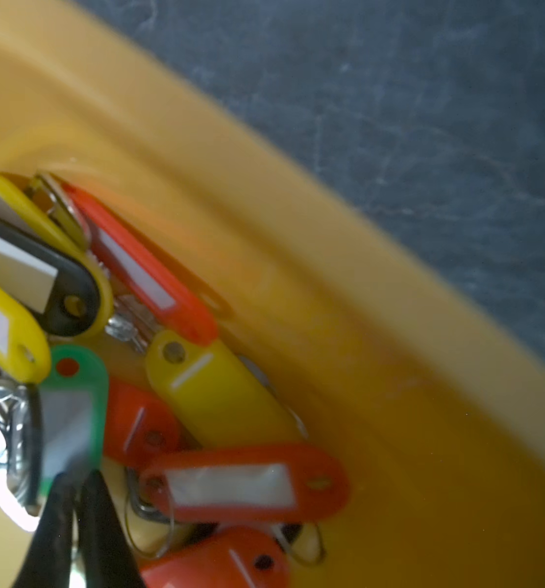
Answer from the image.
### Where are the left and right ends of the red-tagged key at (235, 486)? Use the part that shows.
(140, 485) and (350, 486)

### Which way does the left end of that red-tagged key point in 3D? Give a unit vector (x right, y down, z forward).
x=-0.97, y=0.19, z=-0.15

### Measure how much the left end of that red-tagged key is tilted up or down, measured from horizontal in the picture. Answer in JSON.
{"direction": "none", "degrees": 0}

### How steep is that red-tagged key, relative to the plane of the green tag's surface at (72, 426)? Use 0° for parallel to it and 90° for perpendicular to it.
34°.

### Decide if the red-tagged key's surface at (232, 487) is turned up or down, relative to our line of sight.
Down.

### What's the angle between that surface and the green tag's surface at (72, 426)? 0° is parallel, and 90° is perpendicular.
36°.

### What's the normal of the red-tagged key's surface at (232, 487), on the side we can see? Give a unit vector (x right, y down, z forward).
x=0.17, y=0.21, z=-0.96

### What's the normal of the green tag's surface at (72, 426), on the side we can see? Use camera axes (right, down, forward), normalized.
x=0.67, y=-0.06, z=-0.74

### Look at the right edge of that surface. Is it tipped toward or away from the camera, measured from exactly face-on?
Away.

